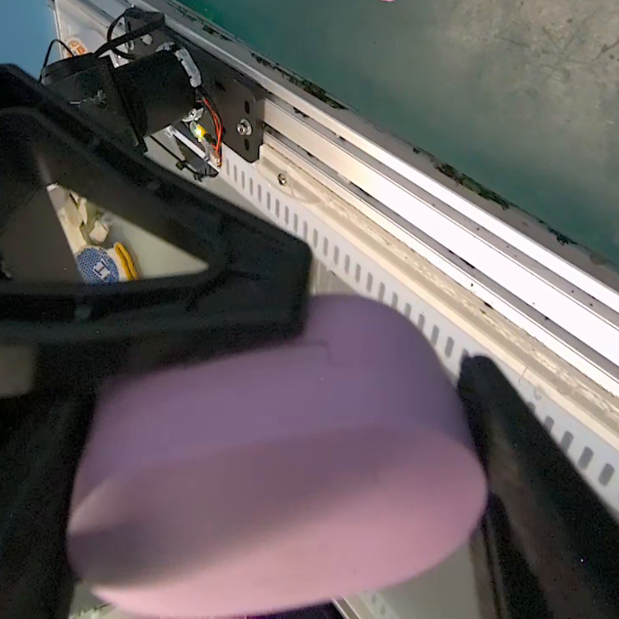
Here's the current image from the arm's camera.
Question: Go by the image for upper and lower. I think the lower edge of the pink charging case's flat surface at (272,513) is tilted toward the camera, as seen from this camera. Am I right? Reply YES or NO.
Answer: NO

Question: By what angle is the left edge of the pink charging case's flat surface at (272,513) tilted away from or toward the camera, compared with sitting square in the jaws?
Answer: 5 degrees toward the camera

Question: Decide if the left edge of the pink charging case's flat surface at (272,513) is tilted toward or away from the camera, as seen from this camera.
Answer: Toward the camera

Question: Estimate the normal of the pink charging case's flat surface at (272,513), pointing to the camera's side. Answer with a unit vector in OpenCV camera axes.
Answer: x=0.16, y=0.71, z=-0.69

